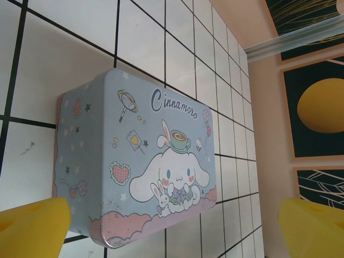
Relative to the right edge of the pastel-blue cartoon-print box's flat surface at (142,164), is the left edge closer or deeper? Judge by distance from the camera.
closer
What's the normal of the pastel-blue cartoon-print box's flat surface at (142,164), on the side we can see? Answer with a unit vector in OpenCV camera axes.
x=0.80, y=-0.12, z=-0.58
